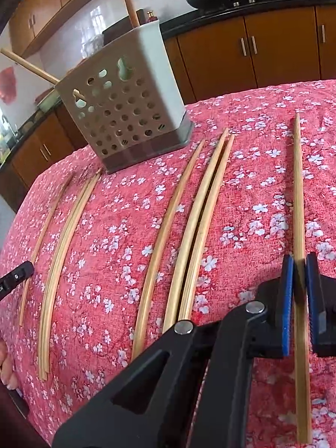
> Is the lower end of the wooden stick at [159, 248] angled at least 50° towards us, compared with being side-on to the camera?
Nope.
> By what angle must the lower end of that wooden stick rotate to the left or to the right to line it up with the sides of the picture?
Turn it 17° to the right.
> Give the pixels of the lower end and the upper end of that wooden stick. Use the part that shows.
[136, 361] and [202, 139]
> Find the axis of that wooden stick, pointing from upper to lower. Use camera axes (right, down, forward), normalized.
[-0.31, 0.82, -0.49]
